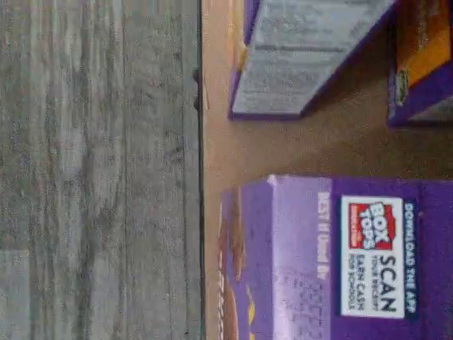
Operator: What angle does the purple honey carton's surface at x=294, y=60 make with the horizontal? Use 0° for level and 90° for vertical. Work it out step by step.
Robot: Normal (right, down, forward): x=-0.02, y=0.99, z=-0.12
Up: x=0.07, y=-0.12, z=-0.99
Result: 90°
